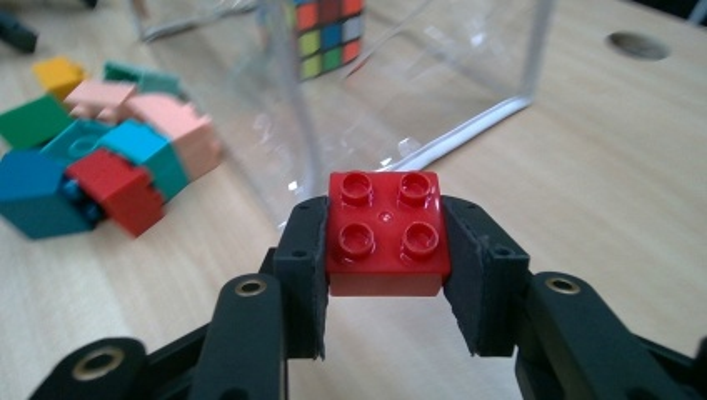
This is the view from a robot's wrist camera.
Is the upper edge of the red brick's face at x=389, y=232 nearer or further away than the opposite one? Further away.
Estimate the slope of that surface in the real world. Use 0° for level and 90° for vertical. 3°.
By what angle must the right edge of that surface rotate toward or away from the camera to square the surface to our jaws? Turn it 2° away from the camera.
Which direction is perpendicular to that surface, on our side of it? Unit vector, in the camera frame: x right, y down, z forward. x=-0.02, y=-0.61, z=-0.79
